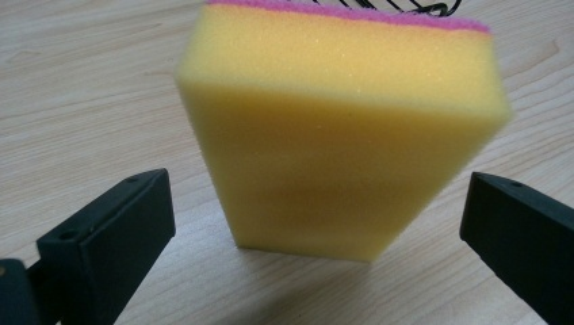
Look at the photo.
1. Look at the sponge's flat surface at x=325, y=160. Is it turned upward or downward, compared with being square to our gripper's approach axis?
down
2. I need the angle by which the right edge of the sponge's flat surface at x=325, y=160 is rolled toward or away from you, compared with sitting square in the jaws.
6° toward
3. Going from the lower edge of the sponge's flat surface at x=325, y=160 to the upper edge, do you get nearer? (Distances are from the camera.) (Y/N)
Y
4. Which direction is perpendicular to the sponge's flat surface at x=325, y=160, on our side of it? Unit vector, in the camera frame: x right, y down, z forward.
x=-0.11, y=0.83, z=-0.55
